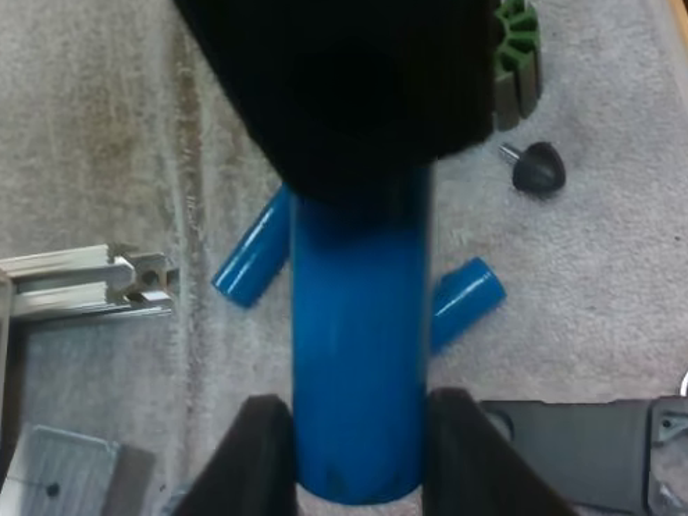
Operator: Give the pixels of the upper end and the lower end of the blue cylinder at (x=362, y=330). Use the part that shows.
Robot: (x=362, y=168) and (x=362, y=505)
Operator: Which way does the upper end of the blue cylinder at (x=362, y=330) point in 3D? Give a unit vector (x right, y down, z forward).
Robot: x=0.00, y=-0.96, z=-0.28
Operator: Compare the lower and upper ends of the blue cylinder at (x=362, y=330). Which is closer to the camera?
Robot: upper
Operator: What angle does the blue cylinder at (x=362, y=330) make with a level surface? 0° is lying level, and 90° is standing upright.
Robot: 34 degrees
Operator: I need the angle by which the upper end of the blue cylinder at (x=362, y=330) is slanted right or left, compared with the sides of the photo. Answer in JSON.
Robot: {"direction": "none", "degrees": 0}
